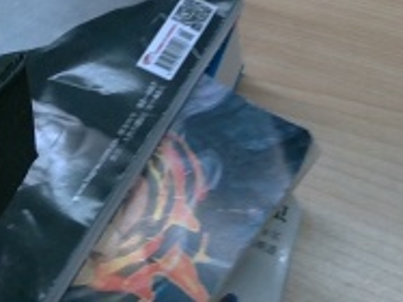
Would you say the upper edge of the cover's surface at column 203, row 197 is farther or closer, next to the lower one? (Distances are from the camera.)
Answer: farther
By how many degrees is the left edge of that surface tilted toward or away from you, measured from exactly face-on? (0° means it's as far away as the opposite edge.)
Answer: away from me by 8°
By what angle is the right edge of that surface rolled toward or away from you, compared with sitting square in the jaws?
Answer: toward me by 10°
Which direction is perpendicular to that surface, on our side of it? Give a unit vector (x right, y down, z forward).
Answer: x=-0.13, y=-0.44, z=-0.89
